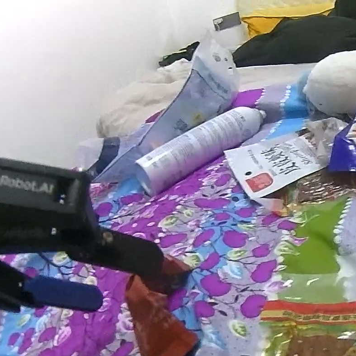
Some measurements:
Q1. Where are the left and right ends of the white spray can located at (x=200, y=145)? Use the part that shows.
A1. (x=140, y=183) and (x=263, y=111)

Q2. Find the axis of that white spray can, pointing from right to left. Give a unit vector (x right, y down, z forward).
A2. (-0.79, 0.50, -0.36)

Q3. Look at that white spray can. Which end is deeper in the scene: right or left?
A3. right

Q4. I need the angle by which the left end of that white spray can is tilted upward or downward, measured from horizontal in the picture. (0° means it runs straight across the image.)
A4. down by 30°

